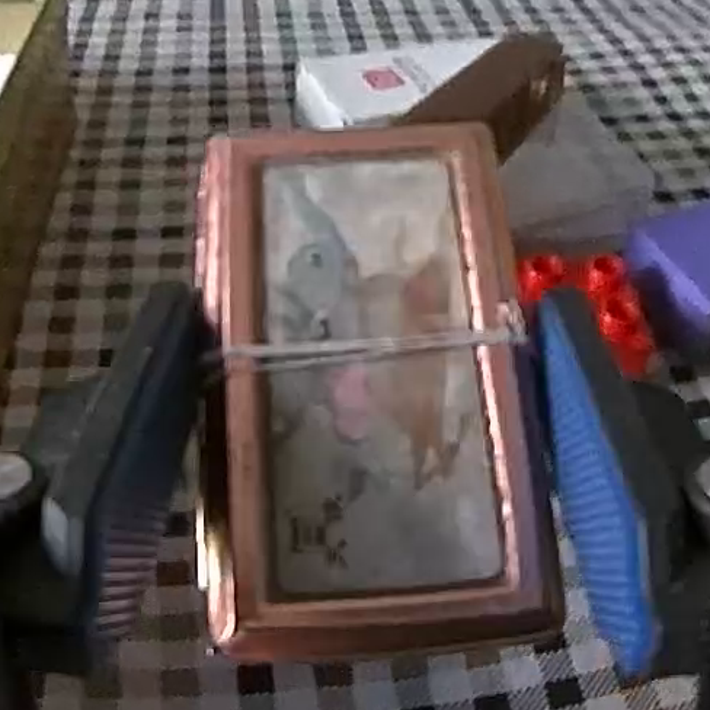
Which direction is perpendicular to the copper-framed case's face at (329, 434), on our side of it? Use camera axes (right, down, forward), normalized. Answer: (0.08, -0.29, -0.95)
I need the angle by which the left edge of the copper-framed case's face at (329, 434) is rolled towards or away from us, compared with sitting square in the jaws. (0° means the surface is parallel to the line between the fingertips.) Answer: towards by 4°
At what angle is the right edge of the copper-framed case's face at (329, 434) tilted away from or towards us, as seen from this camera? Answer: away by 3°
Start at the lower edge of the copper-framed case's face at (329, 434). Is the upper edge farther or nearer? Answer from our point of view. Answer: farther
